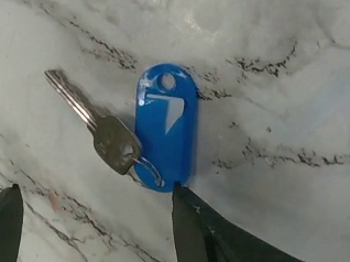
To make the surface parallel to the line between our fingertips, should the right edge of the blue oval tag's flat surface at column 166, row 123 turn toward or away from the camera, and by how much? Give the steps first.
Normal (right, down, forward): (-0.28, 0.26, -0.92)
Line between the fingertips: (0.99, -0.01, 0.14)
Result: turn it 24° away from the camera
